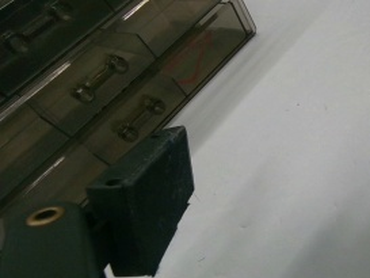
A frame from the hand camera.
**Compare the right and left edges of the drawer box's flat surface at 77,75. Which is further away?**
The right edge

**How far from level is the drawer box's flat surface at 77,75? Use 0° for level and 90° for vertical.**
88°

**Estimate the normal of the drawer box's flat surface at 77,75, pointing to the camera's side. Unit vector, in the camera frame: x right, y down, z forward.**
(0.48, 0.27, -0.84)

